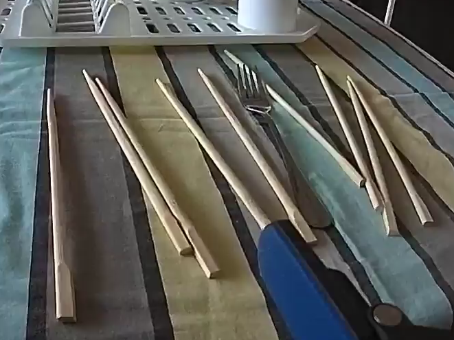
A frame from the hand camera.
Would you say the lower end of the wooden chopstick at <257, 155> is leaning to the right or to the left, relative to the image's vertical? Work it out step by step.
Ends: lower <312, 244>; upper <198, 69>
Result: Right.
